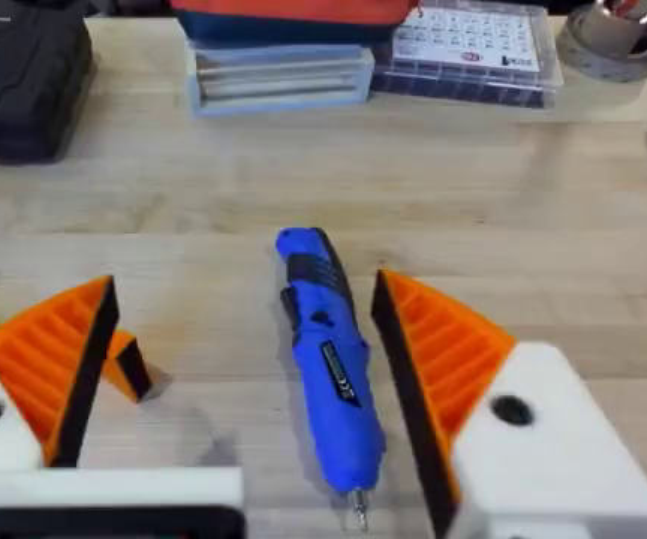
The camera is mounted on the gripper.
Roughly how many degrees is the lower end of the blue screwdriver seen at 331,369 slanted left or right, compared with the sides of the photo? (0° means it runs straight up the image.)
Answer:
13° right.
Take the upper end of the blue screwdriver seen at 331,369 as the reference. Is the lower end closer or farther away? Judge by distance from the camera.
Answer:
Closer.
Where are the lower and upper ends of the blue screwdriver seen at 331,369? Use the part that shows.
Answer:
367,530 and 299,225
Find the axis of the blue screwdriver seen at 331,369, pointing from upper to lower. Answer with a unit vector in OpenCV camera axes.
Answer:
x=0.20, y=0.84, z=-0.51
